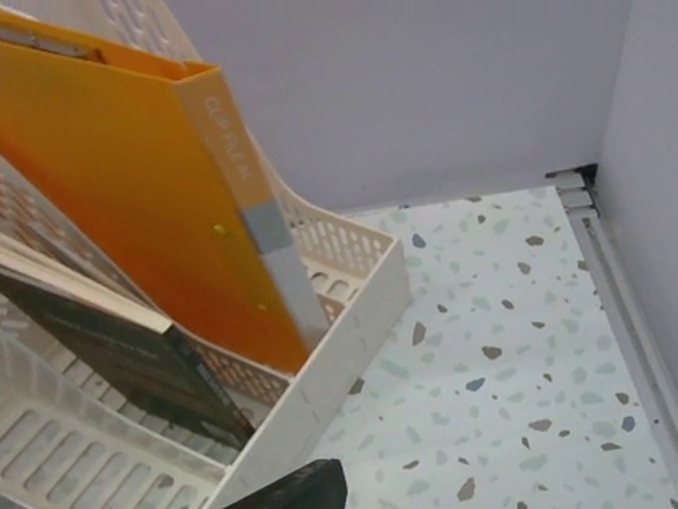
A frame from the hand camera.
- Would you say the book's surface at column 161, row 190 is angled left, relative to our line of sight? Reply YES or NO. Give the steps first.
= Normal (right, down, forward): [-0.40, 0.75, -0.53]
Result: YES
